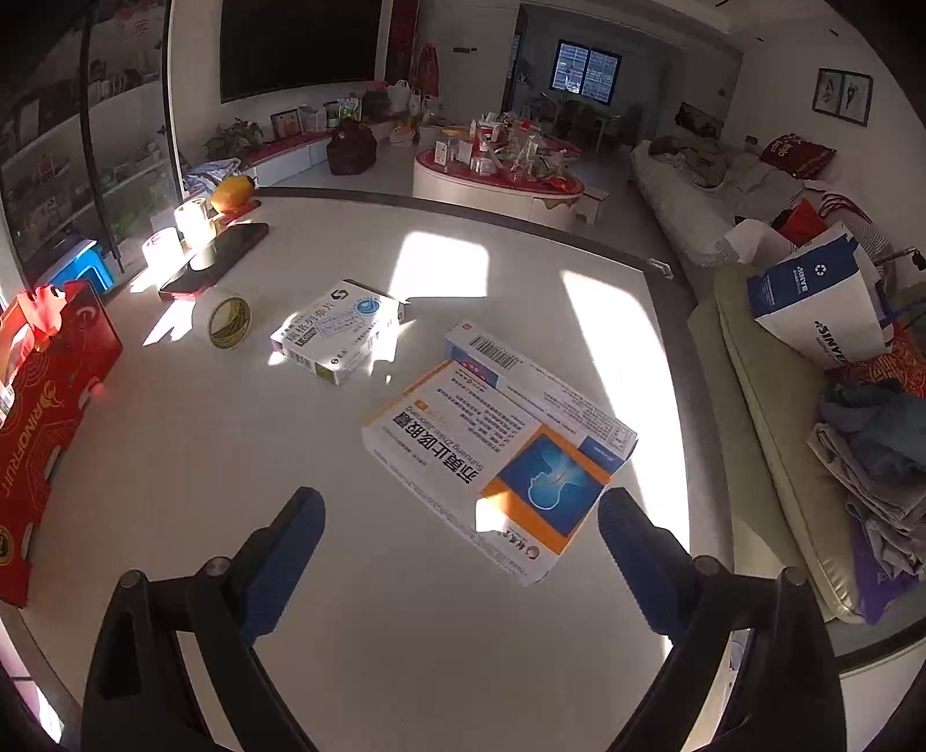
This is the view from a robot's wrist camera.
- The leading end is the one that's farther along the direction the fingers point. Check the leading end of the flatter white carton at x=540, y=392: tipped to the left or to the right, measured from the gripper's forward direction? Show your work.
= Ends: left x=448, y=330; right x=630, y=456
Axis, right to left (right, down, forward): [-0.77, -0.55, 0.34]
Fingers: [0.00, -0.22, 0.98]
Result: To the left.
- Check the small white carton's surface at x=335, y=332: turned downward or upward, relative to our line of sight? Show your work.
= Normal (right, down, forward): [0.12, -0.65, -0.75]
Result: Upward.
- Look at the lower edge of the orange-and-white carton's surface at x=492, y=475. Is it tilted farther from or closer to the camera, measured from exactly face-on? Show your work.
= Normal (right, down, forward): [0.06, -0.63, -0.77]
Result: Closer to the camera.
